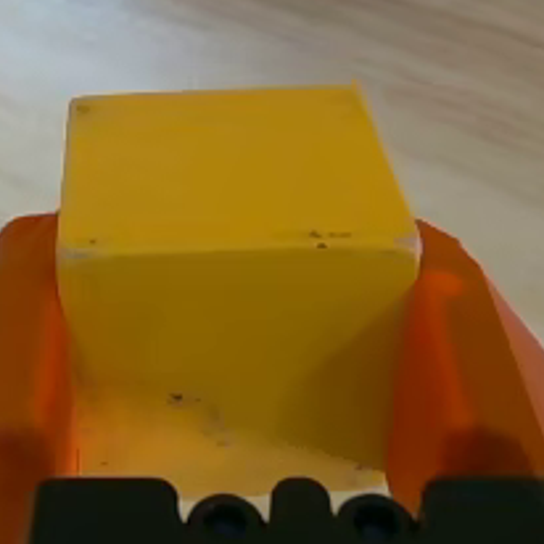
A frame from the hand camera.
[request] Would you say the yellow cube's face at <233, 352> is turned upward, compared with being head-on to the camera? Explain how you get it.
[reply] Normal (right, down, forward): [0.08, 0.60, -0.80]
Result: No.
